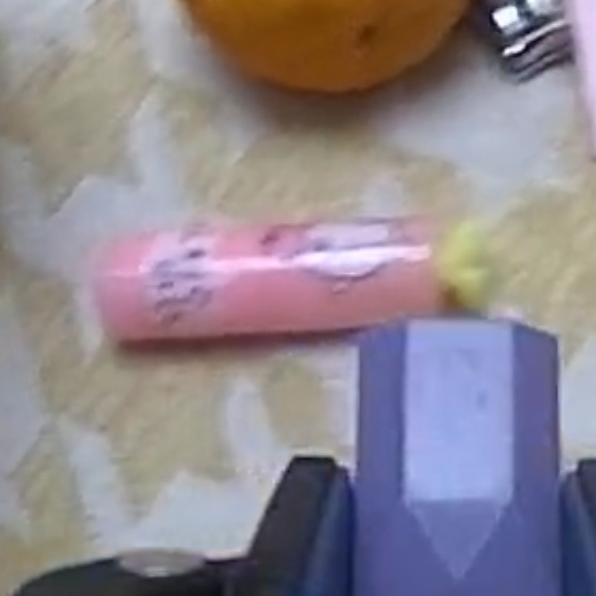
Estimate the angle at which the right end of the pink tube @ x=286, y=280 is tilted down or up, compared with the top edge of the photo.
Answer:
4° up
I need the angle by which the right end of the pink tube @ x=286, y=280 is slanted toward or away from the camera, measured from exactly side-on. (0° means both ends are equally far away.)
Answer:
8° toward
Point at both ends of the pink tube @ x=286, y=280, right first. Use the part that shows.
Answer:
x=480, y=265 and x=92, y=294
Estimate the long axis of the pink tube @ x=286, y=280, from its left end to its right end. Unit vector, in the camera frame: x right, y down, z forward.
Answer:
(0.99, -0.07, -0.12)
